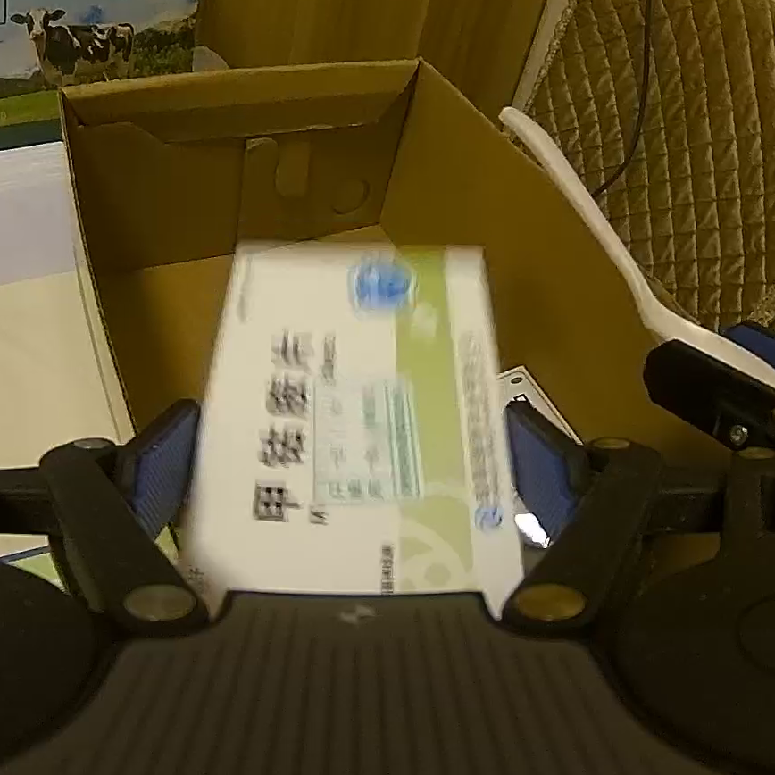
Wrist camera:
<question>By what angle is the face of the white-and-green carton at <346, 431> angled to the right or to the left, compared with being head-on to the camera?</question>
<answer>right by 4 degrees</answer>
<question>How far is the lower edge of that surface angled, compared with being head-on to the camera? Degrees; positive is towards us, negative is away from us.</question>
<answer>28</answer>
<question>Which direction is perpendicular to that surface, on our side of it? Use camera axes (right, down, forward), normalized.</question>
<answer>[0.11, -0.53, -0.84]</answer>
